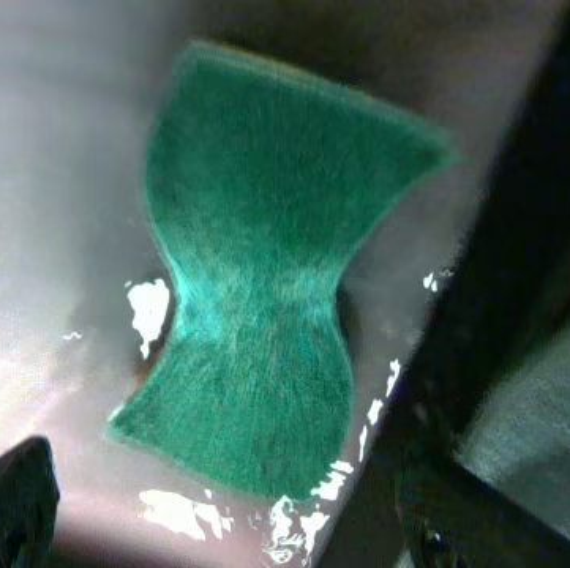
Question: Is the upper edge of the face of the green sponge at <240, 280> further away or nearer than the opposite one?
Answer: nearer

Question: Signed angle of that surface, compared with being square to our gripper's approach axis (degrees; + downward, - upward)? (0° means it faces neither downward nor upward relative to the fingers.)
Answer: -5

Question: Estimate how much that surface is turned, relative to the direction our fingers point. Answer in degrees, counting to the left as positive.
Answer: 7

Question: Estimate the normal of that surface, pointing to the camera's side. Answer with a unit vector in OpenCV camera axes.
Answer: x=-0.02, y=0.36, z=-0.93

